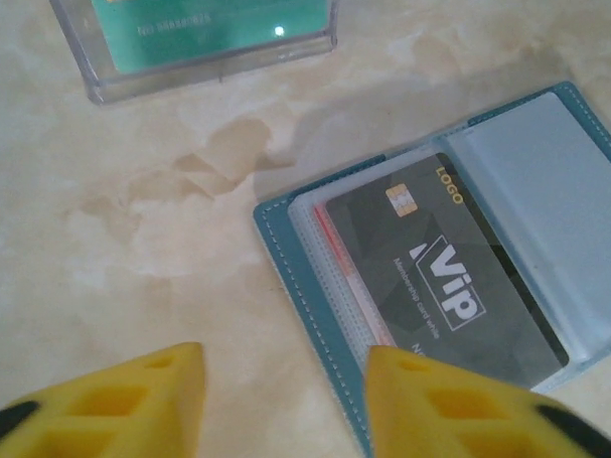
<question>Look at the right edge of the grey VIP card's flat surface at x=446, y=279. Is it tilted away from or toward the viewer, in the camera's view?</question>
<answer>away</answer>
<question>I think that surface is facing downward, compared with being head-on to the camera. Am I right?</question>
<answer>no</answer>
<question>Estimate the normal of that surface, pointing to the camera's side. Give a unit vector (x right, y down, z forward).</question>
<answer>x=0.16, y=-0.27, z=-0.95</answer>
